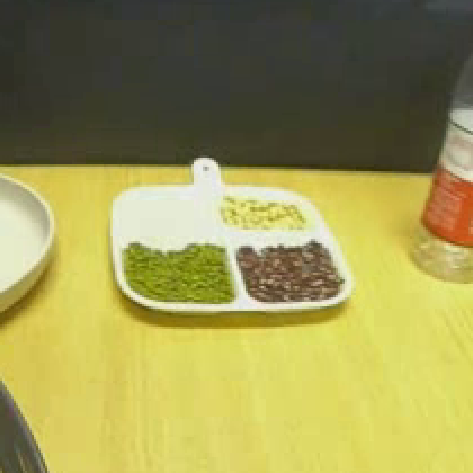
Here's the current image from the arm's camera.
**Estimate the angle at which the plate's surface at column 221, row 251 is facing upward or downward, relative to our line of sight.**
54° upward

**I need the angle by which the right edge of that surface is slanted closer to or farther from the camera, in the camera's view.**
9° farther from the camera

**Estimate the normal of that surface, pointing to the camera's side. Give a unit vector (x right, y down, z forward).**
[0.11, -0.82, -0.57]

